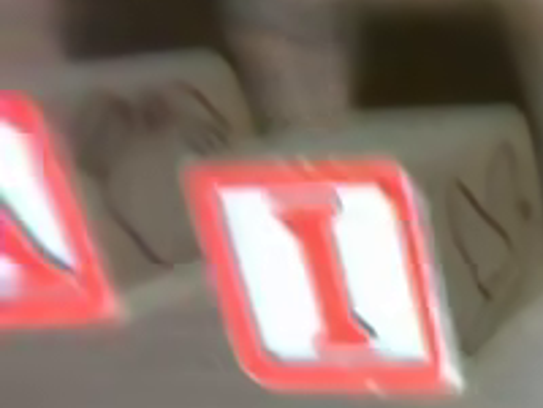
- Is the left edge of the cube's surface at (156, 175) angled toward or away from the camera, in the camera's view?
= toward
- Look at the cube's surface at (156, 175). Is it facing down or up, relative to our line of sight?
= up
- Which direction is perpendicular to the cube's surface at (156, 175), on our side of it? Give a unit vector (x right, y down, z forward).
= [0.73, -0.09, -0.67]
